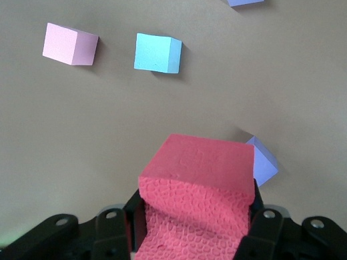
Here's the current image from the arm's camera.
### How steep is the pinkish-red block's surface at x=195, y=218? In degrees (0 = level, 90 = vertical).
1 degree

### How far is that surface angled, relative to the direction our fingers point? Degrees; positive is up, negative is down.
0

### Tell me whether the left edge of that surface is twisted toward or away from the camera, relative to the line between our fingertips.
Away from the camera

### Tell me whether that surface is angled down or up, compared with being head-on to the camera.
Down

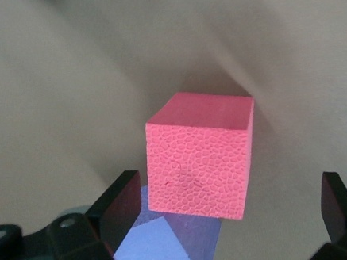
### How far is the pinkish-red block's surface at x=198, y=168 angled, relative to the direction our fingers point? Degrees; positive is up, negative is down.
-7

